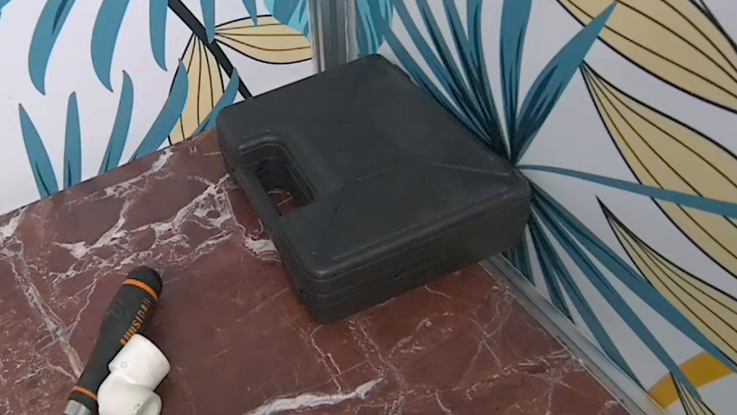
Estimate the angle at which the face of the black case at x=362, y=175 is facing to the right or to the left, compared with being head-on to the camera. 1° left
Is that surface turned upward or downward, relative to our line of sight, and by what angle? 48° up
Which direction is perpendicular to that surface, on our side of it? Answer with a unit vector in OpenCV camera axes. (0.00, -0.72, -0.70)
